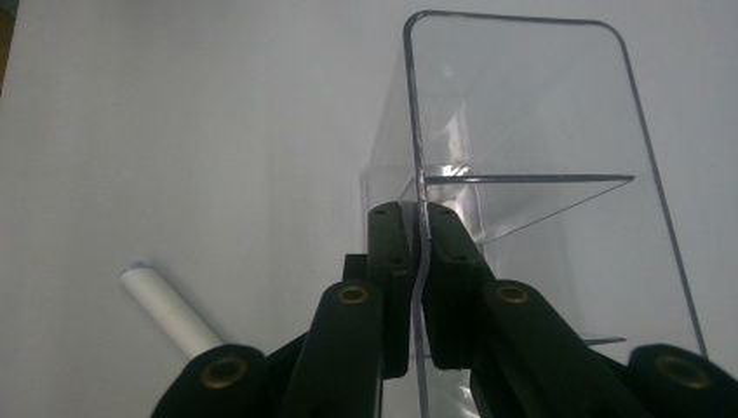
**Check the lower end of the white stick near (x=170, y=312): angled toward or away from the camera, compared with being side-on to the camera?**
toward the camera

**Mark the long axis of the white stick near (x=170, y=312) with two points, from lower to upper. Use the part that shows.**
(x=210, y=354) and (x=128, y=267)

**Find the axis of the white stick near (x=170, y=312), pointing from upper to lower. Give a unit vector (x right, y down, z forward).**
x=0.72, y=0.69, z=-0.08

